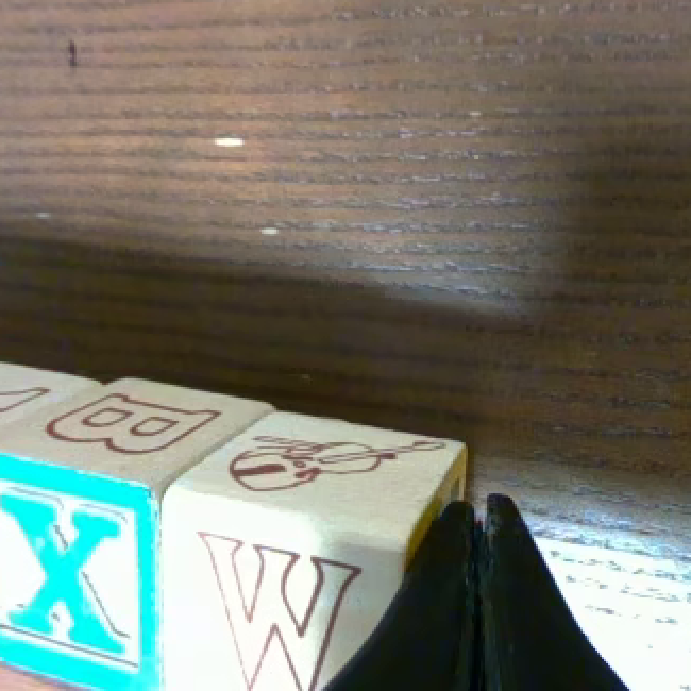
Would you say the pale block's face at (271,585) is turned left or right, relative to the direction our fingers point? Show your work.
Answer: Normal (right, down, forward): x=-0.38, y=0.20, z=-0.90
Fingers: x=0.15, y=-0.47, z=0.87
Result: Left
